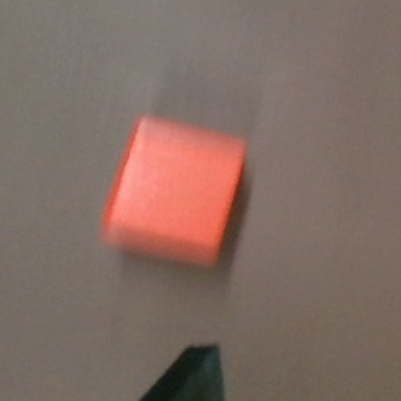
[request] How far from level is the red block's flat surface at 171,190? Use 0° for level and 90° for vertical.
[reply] 2°
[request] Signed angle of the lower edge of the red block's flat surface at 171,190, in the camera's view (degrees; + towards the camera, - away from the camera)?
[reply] 1
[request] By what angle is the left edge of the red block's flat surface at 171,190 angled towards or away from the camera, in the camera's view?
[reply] away from the camera by 4°
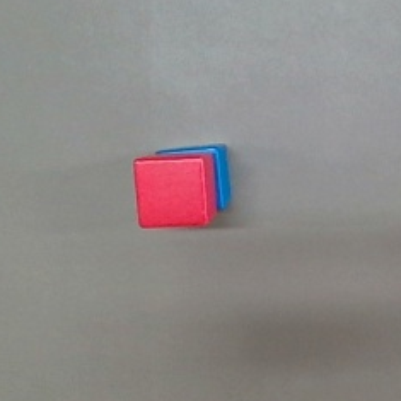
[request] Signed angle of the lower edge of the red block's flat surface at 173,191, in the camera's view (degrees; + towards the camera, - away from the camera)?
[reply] -8
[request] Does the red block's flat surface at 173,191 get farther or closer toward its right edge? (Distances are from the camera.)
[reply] closer
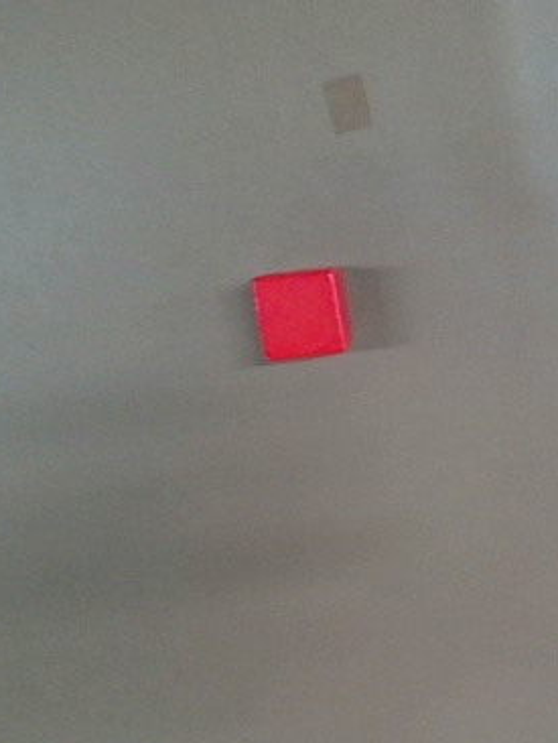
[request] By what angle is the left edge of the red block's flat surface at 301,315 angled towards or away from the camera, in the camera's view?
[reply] away from the camera by 10°
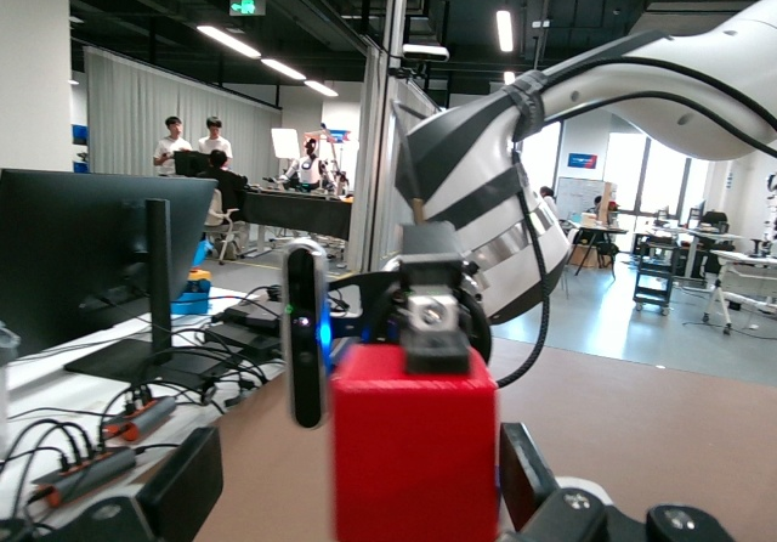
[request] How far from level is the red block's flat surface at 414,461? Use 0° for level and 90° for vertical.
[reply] 82°
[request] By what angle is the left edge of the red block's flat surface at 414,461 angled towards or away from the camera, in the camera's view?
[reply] towards the camera by 4°
